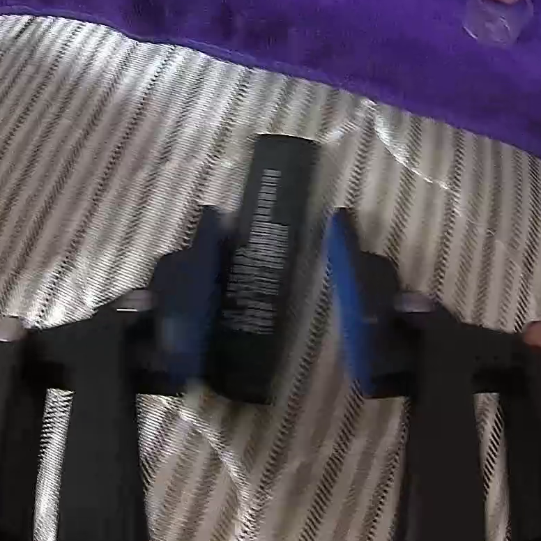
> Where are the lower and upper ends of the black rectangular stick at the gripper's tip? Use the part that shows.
[235, 401] and [287, 134]
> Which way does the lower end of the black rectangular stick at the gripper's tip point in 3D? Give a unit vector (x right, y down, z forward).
[-0.18, 0.98, -0.13]
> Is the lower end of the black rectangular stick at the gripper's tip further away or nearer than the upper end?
nearer
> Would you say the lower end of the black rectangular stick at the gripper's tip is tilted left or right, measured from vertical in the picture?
left
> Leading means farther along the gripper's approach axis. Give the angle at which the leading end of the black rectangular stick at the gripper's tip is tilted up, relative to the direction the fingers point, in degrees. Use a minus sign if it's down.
46
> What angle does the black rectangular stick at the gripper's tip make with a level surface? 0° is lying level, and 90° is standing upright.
2°
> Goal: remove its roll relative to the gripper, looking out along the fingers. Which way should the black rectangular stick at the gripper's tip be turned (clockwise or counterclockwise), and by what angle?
turn it 14° counterclockwise
